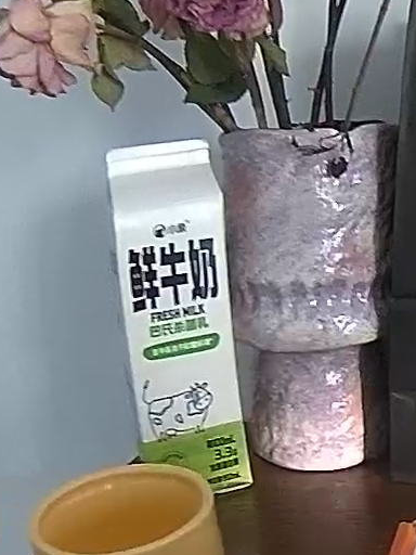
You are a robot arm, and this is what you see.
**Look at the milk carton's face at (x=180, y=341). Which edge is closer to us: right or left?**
the left edge

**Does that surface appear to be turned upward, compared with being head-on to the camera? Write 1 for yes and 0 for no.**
0

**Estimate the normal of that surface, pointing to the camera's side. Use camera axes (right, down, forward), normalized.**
[0.20, 0.15, -0.97]

